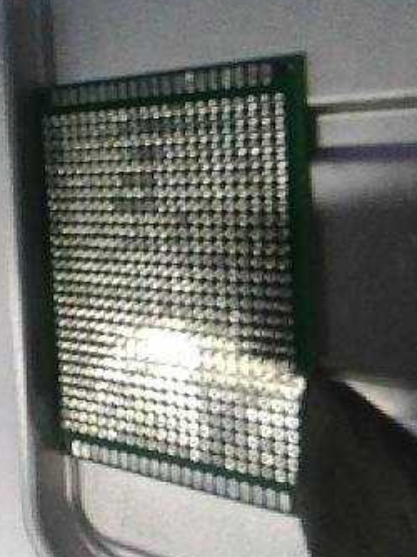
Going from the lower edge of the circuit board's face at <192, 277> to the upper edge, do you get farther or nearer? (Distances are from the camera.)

Nearer.

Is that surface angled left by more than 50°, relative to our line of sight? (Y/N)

N

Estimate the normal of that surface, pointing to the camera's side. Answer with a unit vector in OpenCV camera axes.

x=-0.52, y=0.16, z=-0.84

